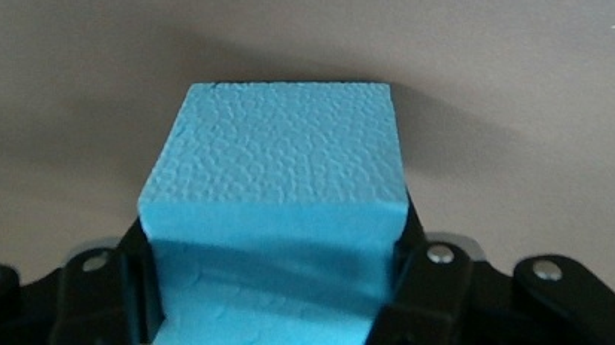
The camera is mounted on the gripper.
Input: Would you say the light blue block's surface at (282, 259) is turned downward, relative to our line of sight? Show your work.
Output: Normal (right, down, forward): (-0.02, 0.51, -0.86)
Result: yes
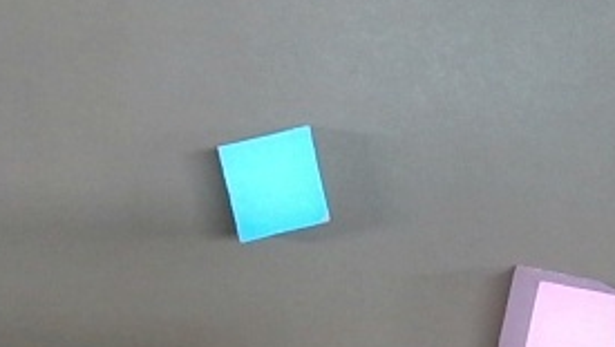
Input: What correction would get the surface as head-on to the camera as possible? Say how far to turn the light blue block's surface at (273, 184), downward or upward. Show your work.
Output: Normal (right, down, forward): (-0.01, 0.05, -1.00)
Result: turn it 4 degrees upward
